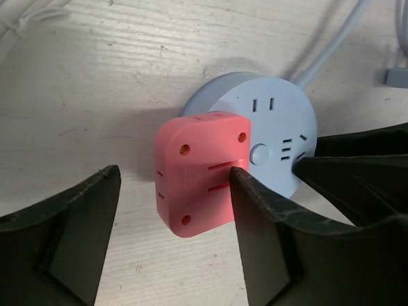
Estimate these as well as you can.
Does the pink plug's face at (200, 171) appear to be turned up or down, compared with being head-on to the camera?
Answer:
down
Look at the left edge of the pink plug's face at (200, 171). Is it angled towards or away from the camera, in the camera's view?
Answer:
towards
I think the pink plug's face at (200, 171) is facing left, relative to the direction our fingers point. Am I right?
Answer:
no
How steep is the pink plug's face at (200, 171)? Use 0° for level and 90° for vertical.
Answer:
6°
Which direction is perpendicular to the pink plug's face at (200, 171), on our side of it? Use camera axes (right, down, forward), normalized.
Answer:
x=0.52, y=0.32, z=-0.79
